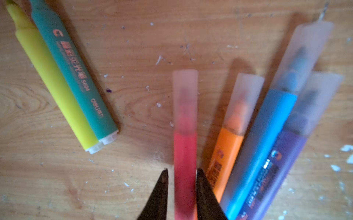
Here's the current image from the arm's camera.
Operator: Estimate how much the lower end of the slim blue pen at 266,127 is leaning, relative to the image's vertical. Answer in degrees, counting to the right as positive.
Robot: -26
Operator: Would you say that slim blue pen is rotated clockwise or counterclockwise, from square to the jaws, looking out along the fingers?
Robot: CW
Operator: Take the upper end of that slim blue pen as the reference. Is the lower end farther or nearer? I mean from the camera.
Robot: farther
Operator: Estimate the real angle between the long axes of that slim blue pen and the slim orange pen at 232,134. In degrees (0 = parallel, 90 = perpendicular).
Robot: 5°
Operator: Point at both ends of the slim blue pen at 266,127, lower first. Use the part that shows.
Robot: 224,215 and 316,21
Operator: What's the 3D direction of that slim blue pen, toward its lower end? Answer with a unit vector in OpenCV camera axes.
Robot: (-0.30, 0.92, 0.25)
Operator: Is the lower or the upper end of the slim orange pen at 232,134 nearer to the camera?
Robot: upper
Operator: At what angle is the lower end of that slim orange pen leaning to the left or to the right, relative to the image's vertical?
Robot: left by 18°
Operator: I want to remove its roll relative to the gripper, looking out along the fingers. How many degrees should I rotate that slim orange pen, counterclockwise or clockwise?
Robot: turn it CCW by 15°
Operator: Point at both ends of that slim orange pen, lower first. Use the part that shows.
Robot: 211,197 and 251,74
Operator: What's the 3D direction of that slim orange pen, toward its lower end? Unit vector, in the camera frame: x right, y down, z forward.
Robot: (-0.24, 0.95, 0.20)
